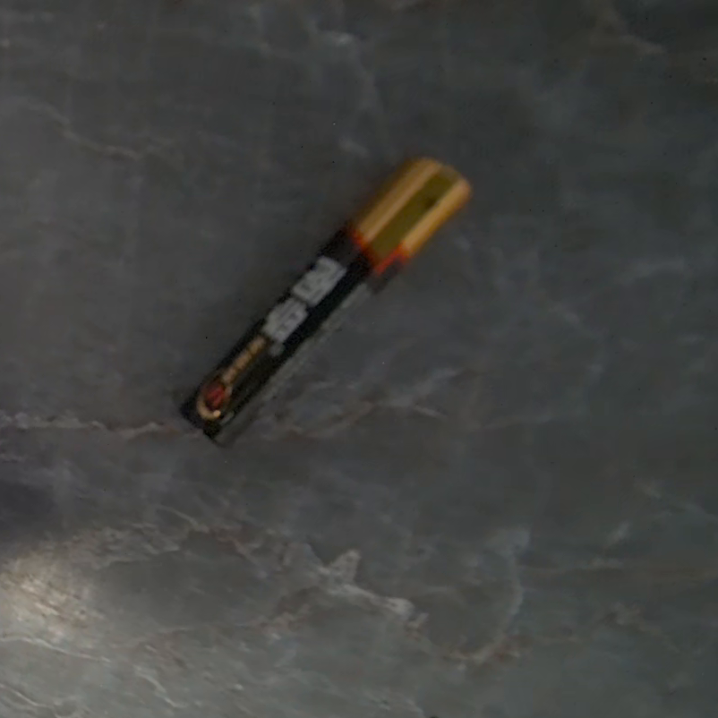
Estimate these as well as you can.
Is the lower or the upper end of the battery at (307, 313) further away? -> upper
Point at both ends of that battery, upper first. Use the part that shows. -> (451, 168) and (194, 425)
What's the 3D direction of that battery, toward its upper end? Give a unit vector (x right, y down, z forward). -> [0.68, -0.72, 0.17]
